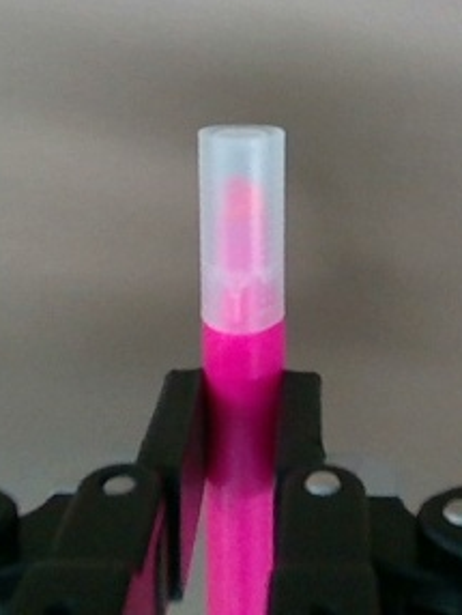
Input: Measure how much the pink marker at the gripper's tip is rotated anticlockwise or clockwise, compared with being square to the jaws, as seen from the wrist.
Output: 2° clockwise
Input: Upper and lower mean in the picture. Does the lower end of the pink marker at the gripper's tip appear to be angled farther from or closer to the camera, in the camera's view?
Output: Farther
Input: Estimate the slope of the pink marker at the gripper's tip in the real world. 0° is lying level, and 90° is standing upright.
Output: 12°
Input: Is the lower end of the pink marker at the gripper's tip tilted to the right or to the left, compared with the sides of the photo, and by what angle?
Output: 1° left
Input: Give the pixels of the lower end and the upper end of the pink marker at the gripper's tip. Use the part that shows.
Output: x=239, y=614 and x=245, y=126
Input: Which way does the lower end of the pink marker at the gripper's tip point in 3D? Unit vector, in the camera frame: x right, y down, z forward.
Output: x=-0.01, y=0.97, z=0.24
